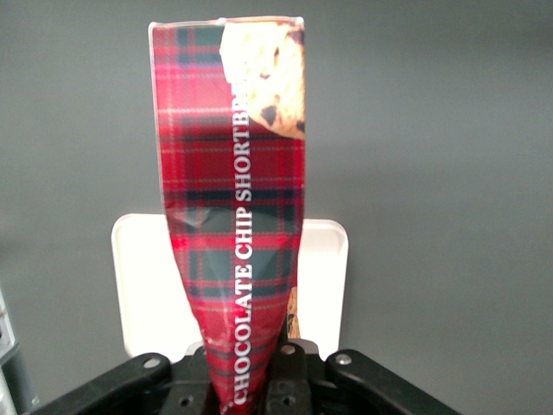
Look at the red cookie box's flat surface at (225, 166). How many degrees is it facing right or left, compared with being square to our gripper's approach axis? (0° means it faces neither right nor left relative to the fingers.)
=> 0°
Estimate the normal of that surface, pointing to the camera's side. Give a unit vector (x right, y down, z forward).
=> (0.00, 0.06, -1.00)
